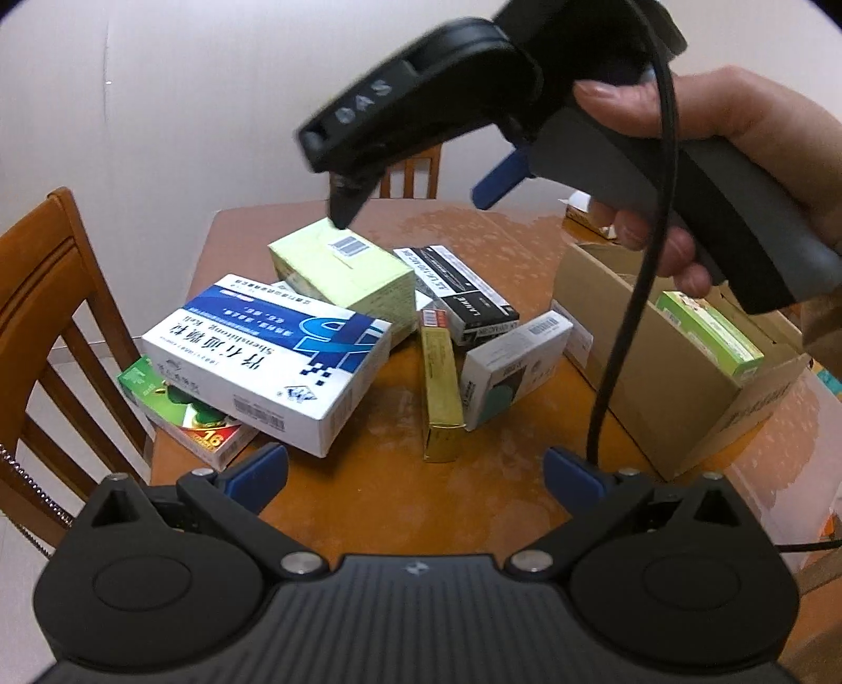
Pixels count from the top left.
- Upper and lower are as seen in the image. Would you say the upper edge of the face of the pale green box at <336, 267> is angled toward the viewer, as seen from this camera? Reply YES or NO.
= NO
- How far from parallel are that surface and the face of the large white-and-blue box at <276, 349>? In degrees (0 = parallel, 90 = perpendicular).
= 14 degrees.
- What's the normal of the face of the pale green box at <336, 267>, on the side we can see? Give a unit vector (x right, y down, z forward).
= [-0.03, -0.69, -0.72]
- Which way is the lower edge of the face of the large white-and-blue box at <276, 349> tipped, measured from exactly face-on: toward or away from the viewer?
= Toward.
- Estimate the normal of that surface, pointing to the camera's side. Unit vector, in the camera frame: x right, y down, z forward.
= [0.16, -0.79, -0.59]
